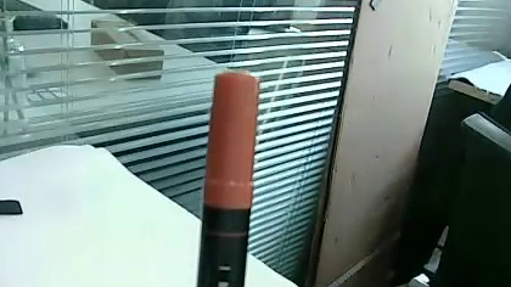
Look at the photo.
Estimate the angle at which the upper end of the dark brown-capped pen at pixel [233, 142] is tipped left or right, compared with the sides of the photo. right by 5°
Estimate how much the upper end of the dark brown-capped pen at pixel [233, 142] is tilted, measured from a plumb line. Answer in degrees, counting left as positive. 5
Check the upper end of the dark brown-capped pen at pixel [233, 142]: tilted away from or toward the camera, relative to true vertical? away from the camera
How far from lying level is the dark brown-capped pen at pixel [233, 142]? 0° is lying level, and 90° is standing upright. 62°
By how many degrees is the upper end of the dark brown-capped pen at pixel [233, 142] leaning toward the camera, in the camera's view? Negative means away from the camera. -3
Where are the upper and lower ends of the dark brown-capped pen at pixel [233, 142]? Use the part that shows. [239, 72] and [226, 209]
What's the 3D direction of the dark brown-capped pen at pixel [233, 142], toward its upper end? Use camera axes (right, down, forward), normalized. (0.10, -0.99, 0.05)
